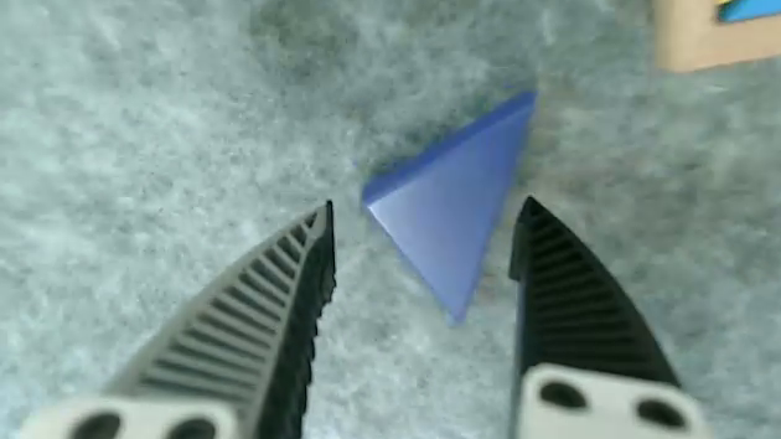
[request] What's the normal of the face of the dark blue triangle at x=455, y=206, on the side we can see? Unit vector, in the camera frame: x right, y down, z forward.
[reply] (0.07, 0.53, -0.85)
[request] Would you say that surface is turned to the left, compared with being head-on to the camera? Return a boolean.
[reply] False
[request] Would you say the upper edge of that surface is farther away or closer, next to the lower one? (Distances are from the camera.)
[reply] Closer
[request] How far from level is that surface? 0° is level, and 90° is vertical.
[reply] 4 degrees
